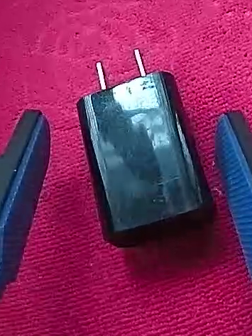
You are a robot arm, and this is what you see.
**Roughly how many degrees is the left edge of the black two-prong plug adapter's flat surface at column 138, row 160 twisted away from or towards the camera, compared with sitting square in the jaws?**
away from the camera by 14°

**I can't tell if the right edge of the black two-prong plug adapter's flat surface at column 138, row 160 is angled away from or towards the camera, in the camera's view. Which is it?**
towards the camera

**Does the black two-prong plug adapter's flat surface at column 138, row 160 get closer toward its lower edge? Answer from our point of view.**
yep

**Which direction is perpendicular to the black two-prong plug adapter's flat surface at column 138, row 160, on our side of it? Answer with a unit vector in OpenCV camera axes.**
[-0.24, -0.25, -0.94]

